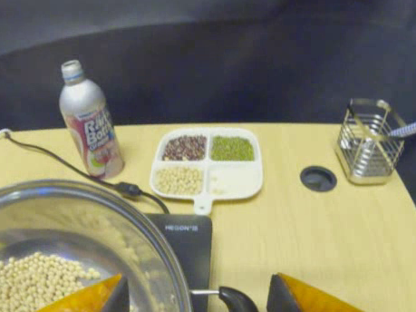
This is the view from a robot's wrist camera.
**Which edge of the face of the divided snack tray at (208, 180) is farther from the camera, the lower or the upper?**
the upper edge

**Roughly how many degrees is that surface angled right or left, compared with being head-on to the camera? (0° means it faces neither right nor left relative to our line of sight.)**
6° left

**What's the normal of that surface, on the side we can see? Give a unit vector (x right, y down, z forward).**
[-0.08, -0.75, -0.65]

